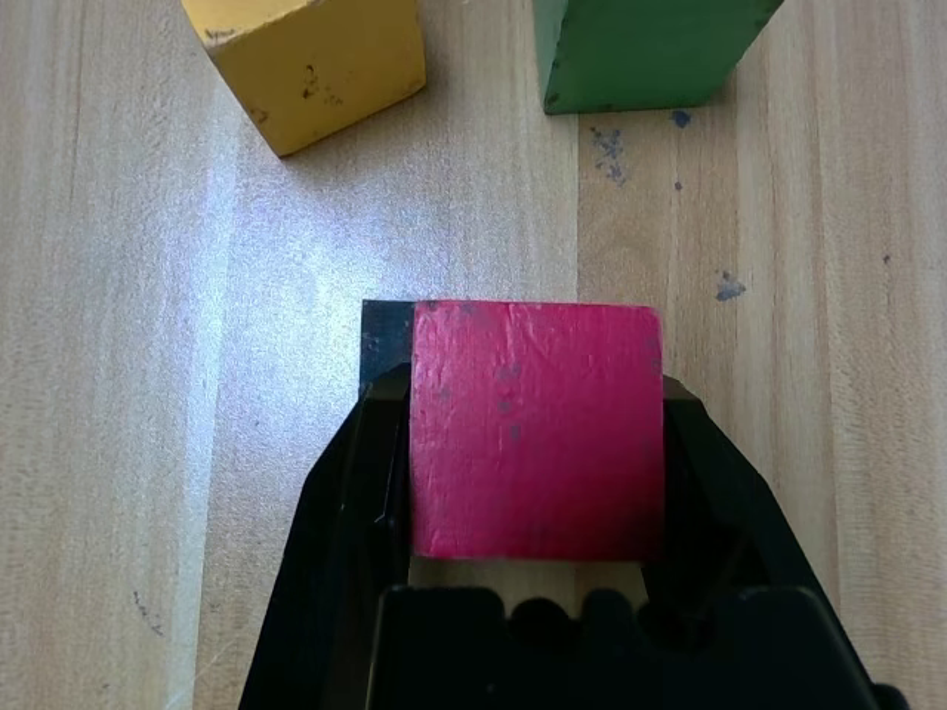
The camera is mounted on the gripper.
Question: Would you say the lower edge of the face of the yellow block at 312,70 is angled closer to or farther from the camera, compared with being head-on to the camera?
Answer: farther from the camera

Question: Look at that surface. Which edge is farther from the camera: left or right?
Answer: the right edge

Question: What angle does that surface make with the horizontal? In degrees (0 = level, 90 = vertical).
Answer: 83°

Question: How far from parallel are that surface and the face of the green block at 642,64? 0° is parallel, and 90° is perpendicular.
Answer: 24°

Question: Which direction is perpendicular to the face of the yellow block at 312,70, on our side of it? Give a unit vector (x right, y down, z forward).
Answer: [0.46, 0.86, -0.22]

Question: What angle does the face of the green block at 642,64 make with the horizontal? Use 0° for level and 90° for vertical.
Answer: 84°

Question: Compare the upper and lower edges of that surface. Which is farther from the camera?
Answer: the lower edge

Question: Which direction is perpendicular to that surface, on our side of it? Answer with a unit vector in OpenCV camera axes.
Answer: [0.06, 0.97, -0.24]

